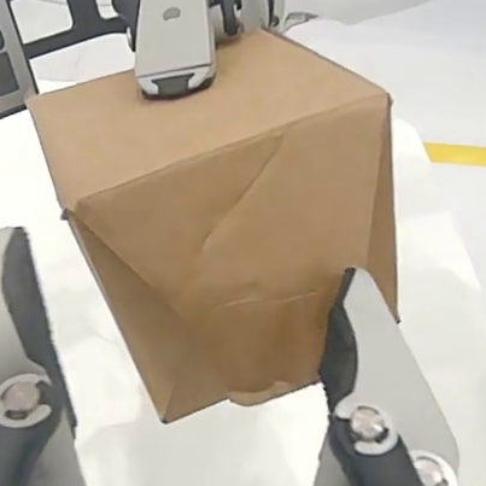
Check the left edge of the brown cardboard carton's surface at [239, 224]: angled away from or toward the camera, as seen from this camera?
Toward.

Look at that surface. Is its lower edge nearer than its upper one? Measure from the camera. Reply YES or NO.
NO

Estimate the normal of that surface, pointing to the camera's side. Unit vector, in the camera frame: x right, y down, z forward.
(0.35, 0.28, -0.90)

